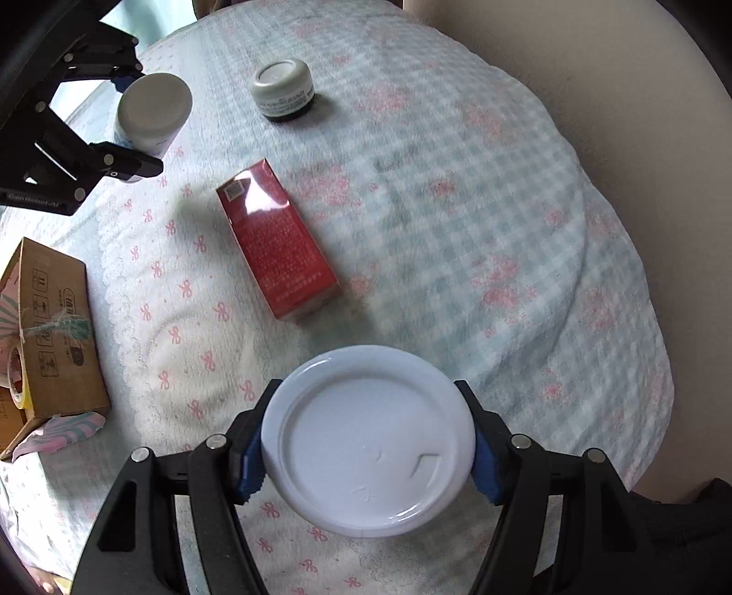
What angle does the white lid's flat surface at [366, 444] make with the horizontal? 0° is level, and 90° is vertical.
4°
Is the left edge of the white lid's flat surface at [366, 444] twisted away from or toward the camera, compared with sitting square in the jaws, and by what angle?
2° away from the camera
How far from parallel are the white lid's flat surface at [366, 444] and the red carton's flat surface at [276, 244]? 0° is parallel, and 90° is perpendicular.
6°
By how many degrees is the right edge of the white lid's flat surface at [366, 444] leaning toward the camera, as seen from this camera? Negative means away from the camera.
2
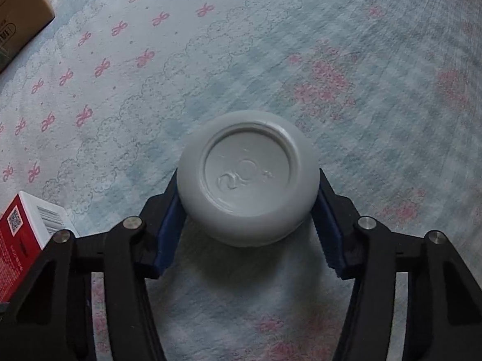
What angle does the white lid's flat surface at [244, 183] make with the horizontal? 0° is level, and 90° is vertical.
1°
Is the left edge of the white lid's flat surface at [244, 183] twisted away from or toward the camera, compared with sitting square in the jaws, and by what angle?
2° away from the camera
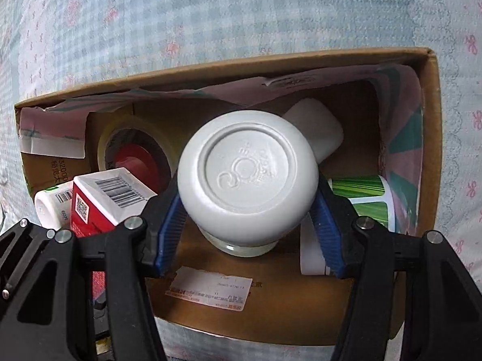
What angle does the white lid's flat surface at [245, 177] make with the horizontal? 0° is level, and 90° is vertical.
39°
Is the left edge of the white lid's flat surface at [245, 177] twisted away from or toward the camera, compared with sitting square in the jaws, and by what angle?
6° away from the camera
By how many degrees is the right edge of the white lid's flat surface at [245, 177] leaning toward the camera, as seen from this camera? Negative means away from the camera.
7
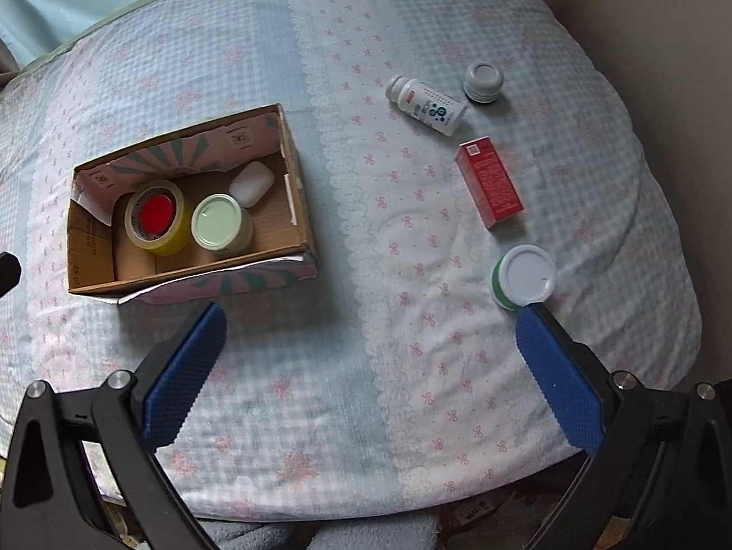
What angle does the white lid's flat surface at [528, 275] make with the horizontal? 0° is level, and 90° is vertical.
5°
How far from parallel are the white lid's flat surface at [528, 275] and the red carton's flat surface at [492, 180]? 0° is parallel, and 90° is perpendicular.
4°
